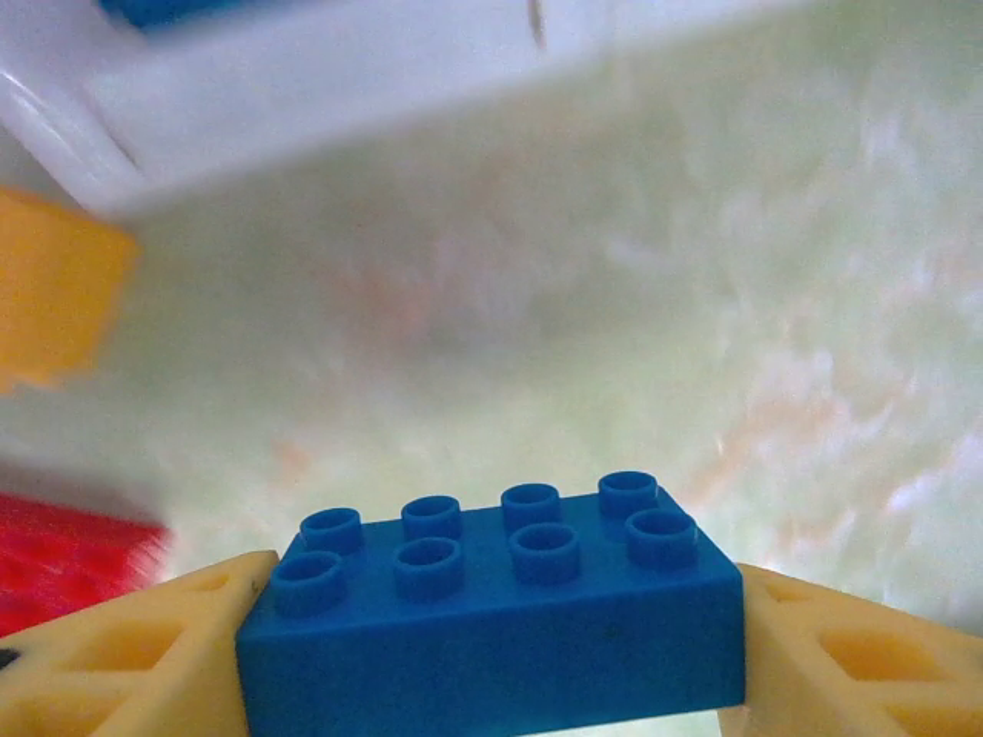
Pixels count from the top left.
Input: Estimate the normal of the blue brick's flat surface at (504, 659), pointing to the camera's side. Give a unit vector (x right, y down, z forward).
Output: x=0.07, y=0.07, z=-1.00
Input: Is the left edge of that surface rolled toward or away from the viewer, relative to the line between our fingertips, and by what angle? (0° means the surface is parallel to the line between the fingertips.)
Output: Toward by 5 degrees
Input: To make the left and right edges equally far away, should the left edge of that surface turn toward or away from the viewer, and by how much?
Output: Turn it away from the viewer by 6 degrees
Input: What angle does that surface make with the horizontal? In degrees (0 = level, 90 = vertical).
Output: 2 degrees
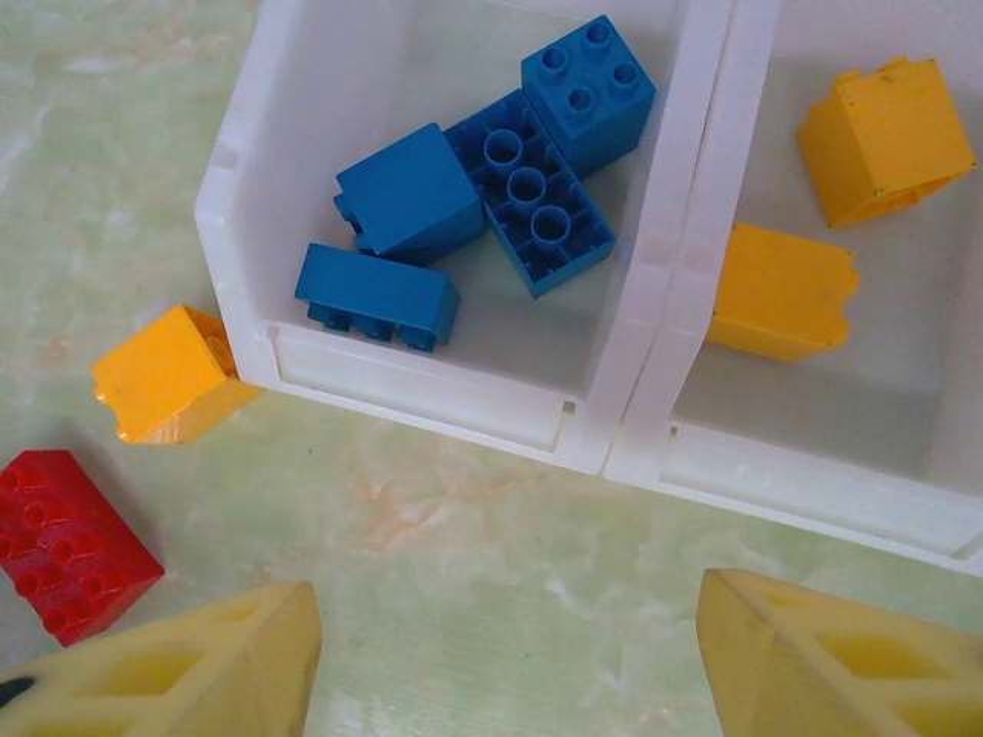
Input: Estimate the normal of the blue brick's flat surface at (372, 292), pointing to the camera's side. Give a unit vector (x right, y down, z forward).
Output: x=-0.10, y=-0.10, z=-0.99
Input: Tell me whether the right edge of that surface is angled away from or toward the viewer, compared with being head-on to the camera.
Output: Toward
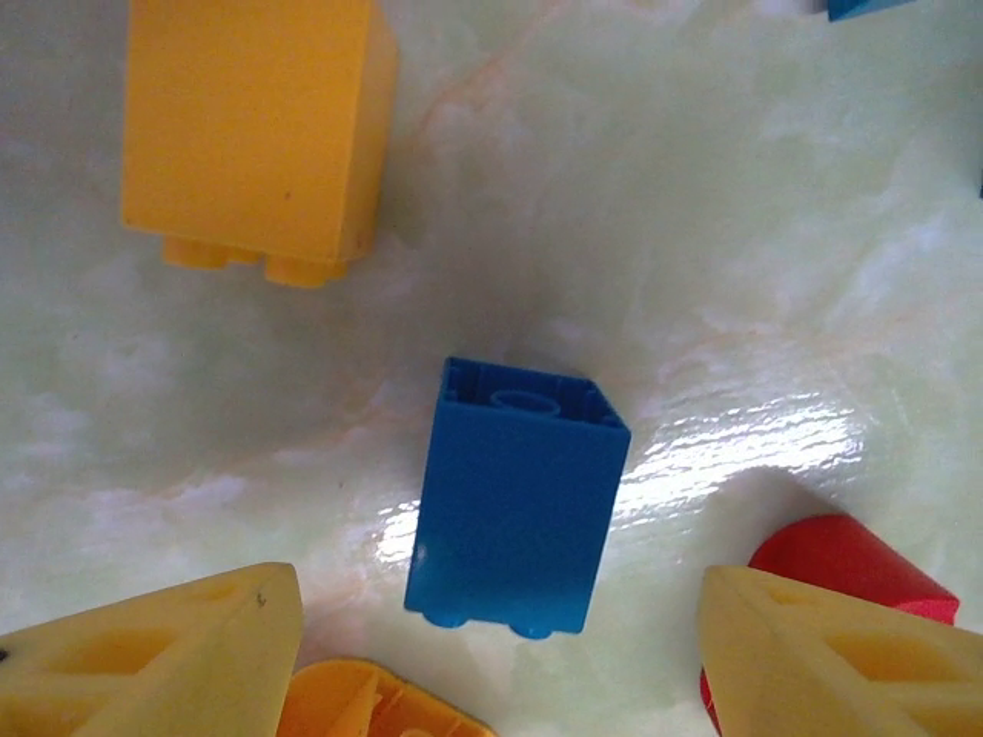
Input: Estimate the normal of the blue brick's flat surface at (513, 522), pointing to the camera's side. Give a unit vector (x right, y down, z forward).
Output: x=0.05, y=0.24, z=-0.97
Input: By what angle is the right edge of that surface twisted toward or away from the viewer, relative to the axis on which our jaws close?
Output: Away by 4 degrees
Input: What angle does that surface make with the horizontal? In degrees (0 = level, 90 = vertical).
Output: 1 degree
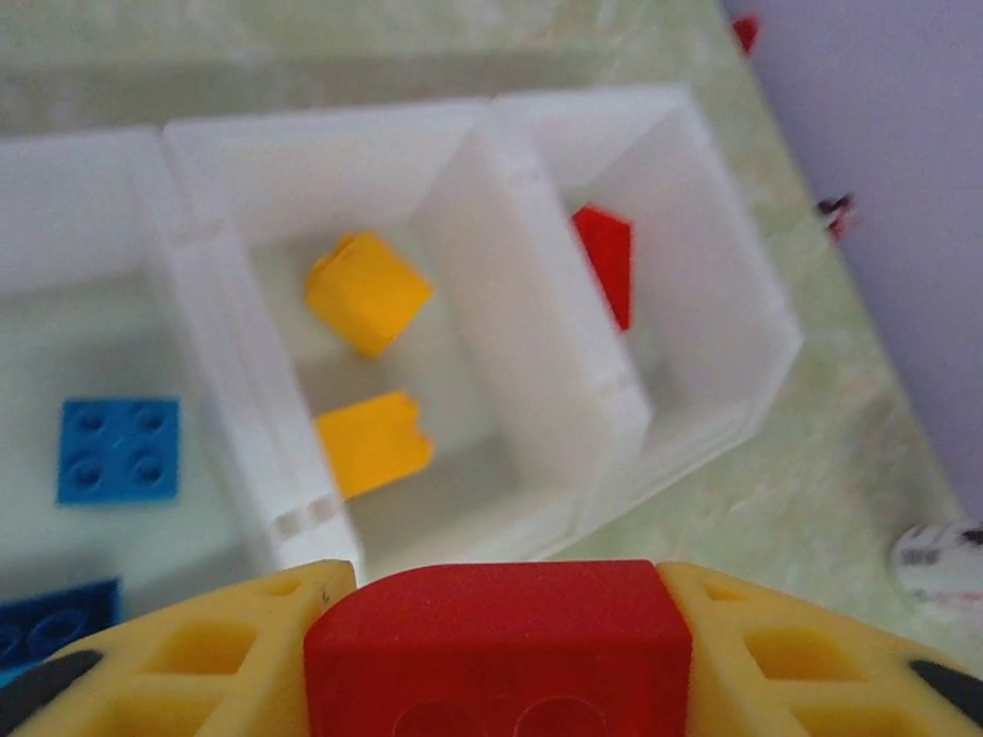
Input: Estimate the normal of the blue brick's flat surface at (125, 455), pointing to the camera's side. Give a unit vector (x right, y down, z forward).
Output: x=0.38, y=-0.26, z=-0.89
